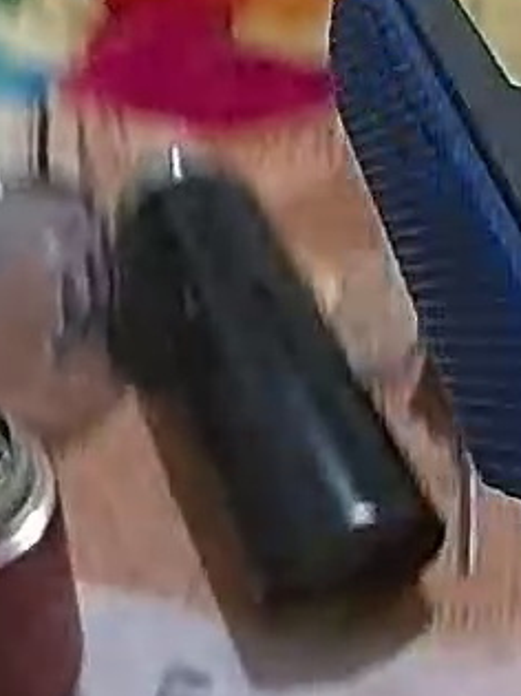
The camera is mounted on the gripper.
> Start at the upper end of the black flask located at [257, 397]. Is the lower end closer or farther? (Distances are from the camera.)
closer
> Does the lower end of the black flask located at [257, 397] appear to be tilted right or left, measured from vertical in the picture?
right
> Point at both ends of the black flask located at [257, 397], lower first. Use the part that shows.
[371, 620] and [142, 169]
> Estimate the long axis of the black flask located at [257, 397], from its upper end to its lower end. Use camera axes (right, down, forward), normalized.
[0.36, 0.69, -0.63]
